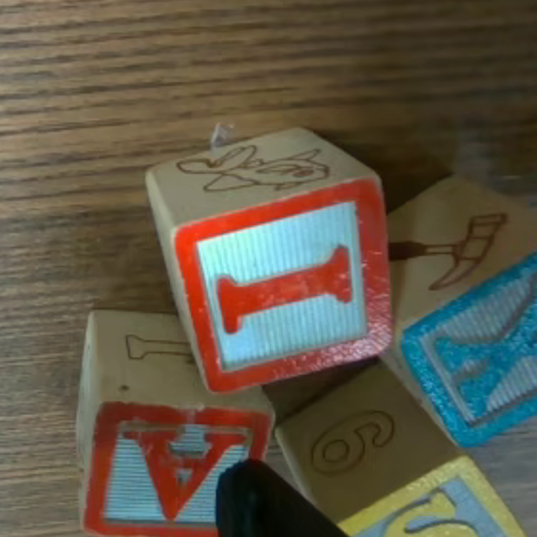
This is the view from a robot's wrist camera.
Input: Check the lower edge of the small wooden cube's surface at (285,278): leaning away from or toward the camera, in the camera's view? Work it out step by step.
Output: Normal (right, down, forward): [0.27, 0.42, -0.87]
Result: away from the camera
